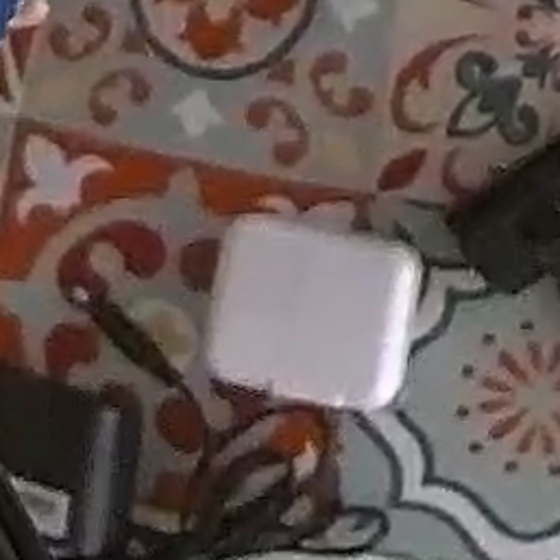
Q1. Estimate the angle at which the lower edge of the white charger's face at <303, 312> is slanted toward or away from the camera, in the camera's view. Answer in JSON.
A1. {"direction": "away", "degrees": 4}

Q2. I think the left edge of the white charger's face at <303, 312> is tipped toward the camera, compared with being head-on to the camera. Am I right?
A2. nope

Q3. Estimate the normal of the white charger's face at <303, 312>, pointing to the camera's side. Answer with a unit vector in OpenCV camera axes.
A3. (-0.18, 0.05, -0.98)

